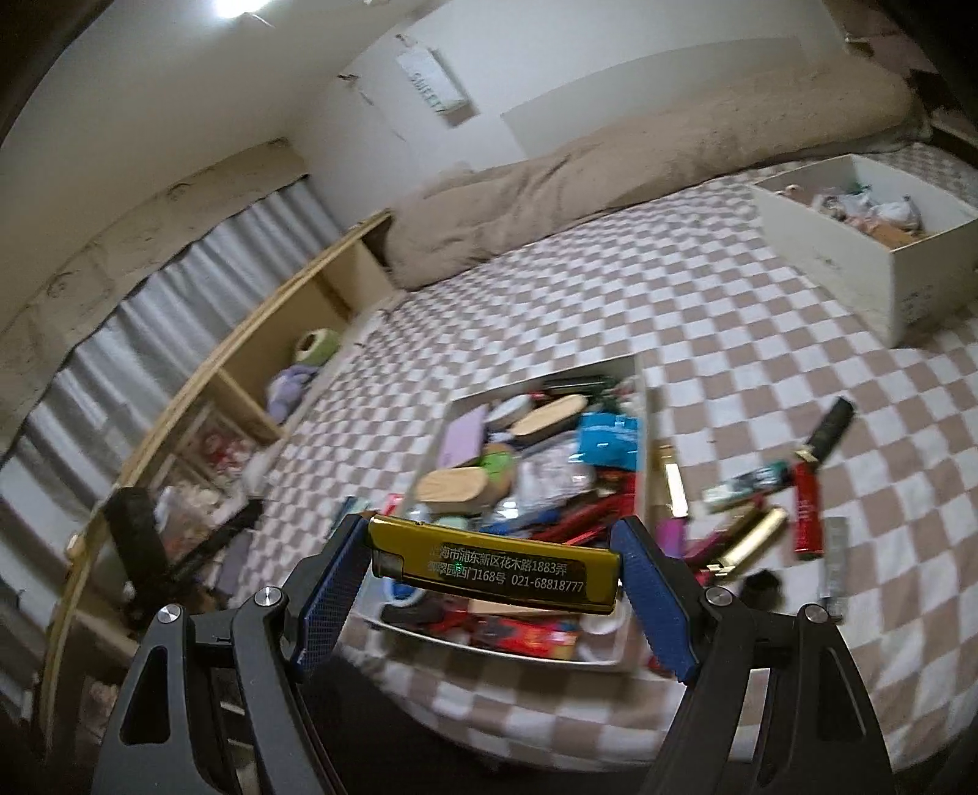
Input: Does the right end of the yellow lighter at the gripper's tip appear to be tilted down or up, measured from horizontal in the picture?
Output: down
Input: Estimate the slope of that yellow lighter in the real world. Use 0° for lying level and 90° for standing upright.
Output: 32 degrees
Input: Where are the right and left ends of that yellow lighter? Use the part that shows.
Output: 618,590 and 364,540
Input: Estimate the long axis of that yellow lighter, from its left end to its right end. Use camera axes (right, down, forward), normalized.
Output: (0.98, 0.15, -0.15)
